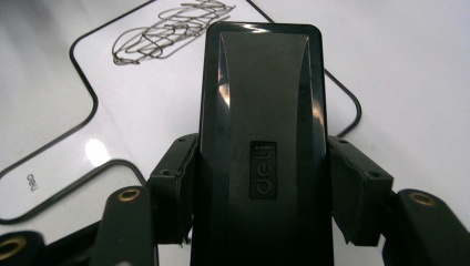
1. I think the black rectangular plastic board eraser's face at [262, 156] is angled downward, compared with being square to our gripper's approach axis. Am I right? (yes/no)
No.
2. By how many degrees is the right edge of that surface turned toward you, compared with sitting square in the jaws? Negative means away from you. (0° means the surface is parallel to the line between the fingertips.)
0
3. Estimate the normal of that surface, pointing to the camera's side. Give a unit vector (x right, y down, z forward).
(0.00, -0.16, -0.99)
